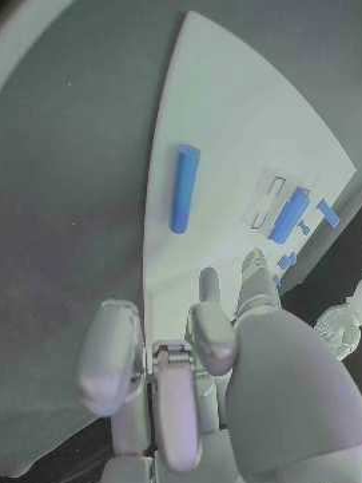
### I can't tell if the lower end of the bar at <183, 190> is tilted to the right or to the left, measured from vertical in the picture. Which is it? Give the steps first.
Ends: lower <177, 233>; upper <191, 146>
Result: Left.

